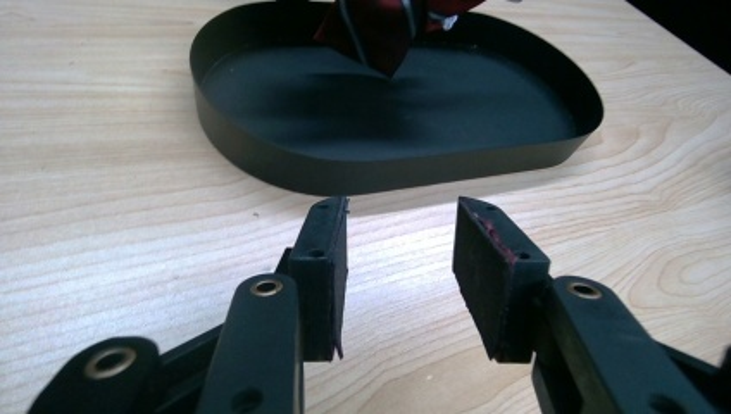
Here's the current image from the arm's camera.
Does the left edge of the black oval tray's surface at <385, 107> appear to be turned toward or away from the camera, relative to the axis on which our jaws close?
toward
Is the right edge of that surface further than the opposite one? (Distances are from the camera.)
yes
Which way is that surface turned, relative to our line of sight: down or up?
up
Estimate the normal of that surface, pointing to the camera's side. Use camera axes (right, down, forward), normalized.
[0.24, -0.58, -0.78]
